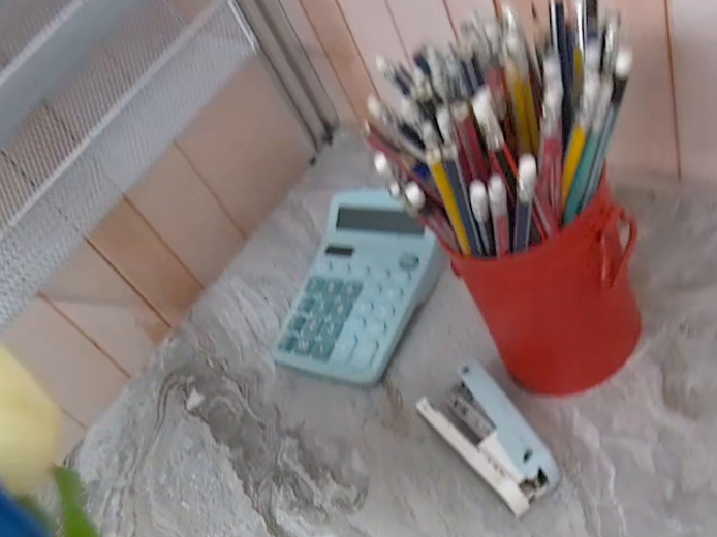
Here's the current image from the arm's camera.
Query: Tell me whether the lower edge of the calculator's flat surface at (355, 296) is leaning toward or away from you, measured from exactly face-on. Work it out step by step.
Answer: Normal (right, down, forward): x=-0.53, y=-0.57, z=-0.63
Result: Toward
